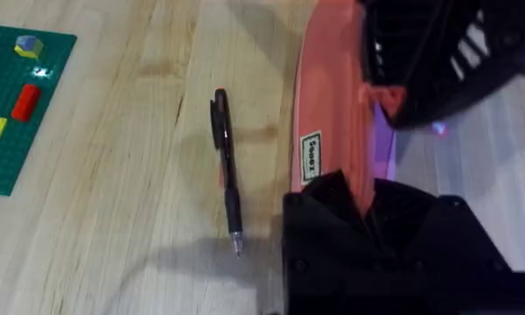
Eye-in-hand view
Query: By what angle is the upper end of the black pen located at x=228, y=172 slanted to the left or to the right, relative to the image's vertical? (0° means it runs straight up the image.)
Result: left by 8 deg
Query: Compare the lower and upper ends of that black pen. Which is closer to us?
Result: lower
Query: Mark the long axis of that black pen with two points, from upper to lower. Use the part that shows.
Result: x=216, y=88 and x=240, y=256
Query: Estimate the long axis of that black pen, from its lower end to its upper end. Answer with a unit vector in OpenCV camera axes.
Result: (-0.17, -0.92, 0.36)
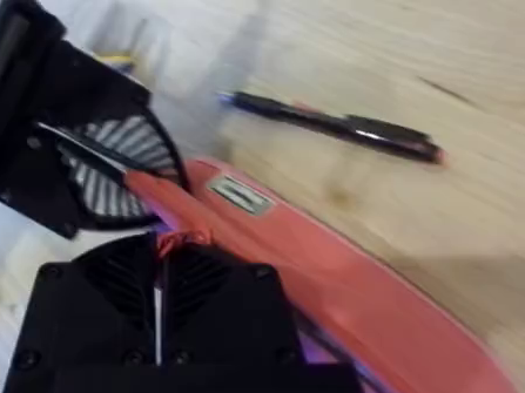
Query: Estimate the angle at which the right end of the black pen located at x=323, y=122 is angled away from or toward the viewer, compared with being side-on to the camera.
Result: toward by 11 deg
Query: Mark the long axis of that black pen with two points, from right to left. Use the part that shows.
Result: x=446, y=153 and x=218, y=94
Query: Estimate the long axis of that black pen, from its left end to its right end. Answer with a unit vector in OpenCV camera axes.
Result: (0.91, 0.34, -0.25)
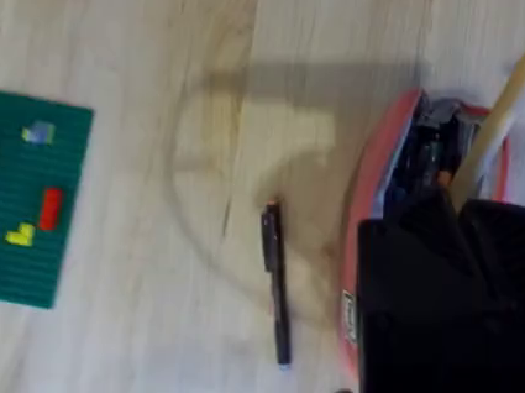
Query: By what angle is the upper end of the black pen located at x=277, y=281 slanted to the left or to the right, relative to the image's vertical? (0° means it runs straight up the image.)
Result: left by 6 deg
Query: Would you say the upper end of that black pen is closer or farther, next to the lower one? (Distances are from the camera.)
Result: closer
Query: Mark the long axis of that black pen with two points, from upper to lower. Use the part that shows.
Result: x=268, y=201 and x=286, y=368
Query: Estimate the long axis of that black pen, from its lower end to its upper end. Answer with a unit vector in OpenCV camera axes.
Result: (-0.11, -0.99, -0.07)
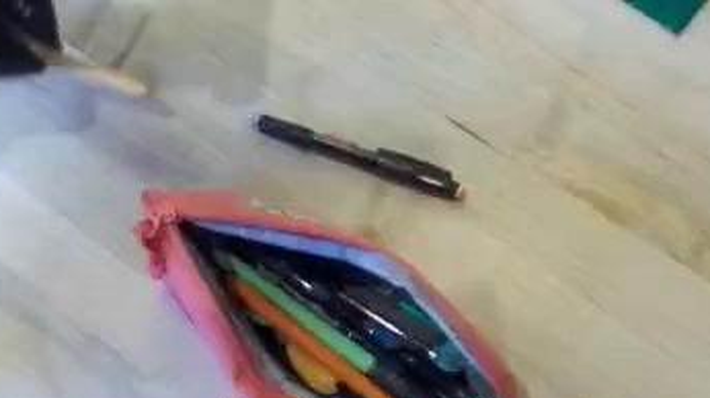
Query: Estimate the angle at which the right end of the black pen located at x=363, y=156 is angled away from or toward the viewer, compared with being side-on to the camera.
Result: toward by 17 deg
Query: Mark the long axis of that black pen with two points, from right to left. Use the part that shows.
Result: x=466, y=189 and x=256, y=122
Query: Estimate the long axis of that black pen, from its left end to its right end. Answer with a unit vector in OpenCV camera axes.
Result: (0.91, 0.29, -0.28)
